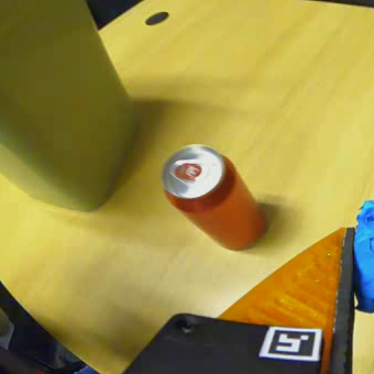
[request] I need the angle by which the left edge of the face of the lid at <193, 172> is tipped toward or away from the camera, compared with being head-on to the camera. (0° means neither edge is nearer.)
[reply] away by 20 deg
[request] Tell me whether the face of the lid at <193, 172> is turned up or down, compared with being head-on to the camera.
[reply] up
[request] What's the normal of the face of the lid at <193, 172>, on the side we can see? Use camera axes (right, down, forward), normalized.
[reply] [-0.32, -0.46, -0.83]
